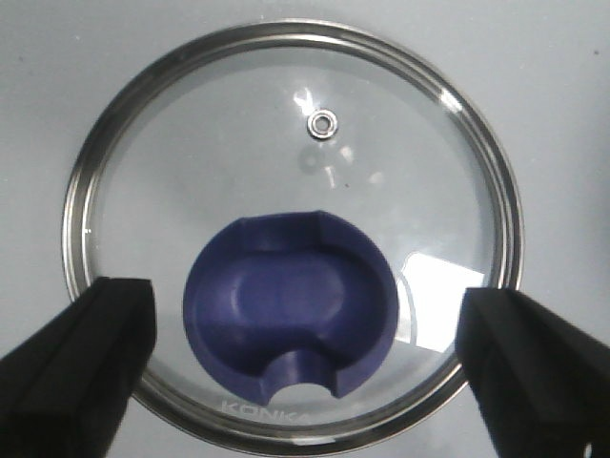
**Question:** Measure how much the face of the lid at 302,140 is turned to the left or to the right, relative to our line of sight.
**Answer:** Right by 1 deg.

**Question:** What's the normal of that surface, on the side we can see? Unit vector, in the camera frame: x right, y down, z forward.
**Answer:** x=0.02, y=0.25, z=-0.97

